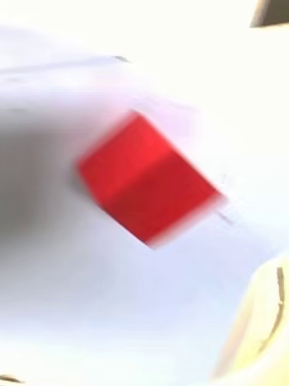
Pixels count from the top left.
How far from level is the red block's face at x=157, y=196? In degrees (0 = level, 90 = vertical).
7 deg
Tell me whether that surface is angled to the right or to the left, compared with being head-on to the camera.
Right
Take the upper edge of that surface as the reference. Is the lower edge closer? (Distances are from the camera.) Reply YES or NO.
NO
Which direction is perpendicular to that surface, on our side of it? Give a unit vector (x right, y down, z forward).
x=0.29, y=0.52, z=-0.81
